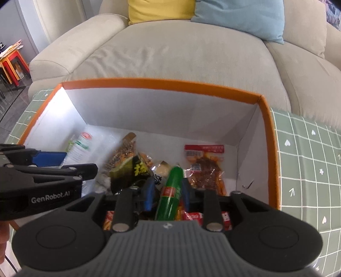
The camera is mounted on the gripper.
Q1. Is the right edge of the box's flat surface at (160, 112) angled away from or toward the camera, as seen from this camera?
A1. Toward

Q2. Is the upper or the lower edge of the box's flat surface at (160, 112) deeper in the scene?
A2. Lower

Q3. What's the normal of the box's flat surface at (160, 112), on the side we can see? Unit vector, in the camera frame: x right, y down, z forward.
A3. [-0.21, 0.81, -0.54]

